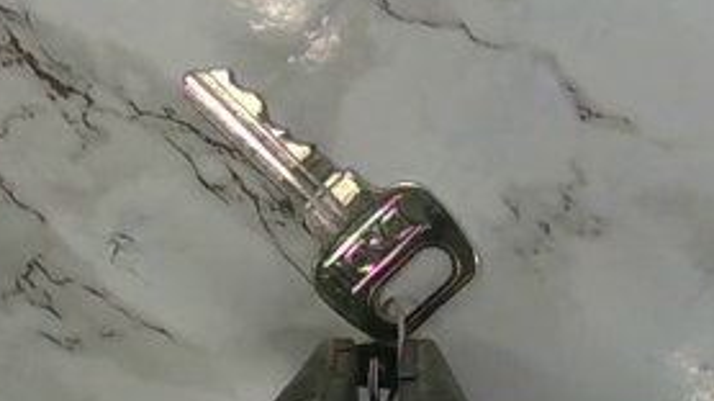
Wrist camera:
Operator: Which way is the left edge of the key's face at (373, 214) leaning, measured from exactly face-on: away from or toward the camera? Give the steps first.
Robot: Normal (right, down, forward): (-0.19, 0.25, -0.95)
Result: away
